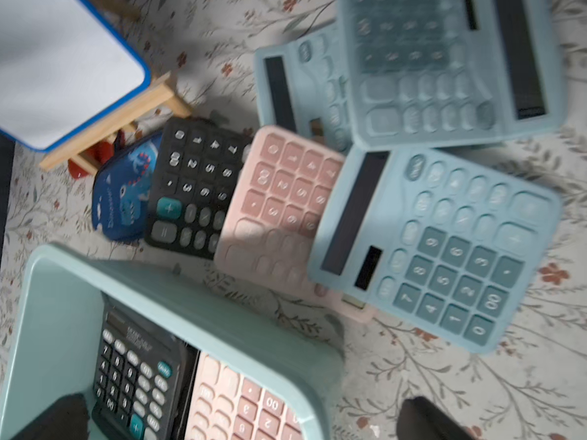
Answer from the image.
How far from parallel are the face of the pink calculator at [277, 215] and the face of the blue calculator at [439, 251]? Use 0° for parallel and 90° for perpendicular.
21 degrees.
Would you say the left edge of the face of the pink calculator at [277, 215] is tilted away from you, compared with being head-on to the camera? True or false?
False.
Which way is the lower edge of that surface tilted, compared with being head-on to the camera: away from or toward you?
Away.
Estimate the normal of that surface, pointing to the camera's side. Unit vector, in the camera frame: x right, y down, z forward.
[0.25, 0.15, -0.96]
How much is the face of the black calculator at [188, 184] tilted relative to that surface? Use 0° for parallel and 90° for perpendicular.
4 degrees.
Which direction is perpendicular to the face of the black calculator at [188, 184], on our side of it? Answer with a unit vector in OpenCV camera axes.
[0.30, 0.10, -0.95]
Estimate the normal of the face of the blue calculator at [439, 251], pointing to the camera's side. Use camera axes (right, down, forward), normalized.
[-0.09, 0.03, -1.00]
